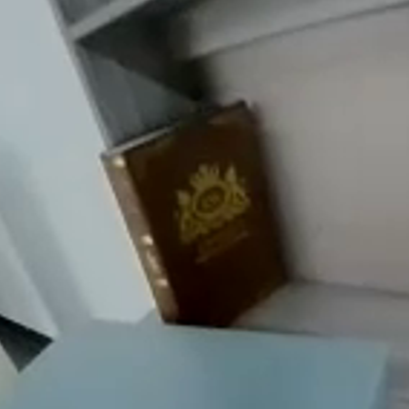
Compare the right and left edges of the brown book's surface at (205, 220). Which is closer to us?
The left edge.
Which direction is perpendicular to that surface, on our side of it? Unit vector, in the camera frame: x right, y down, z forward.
[0.63, 0.06, -0.78]
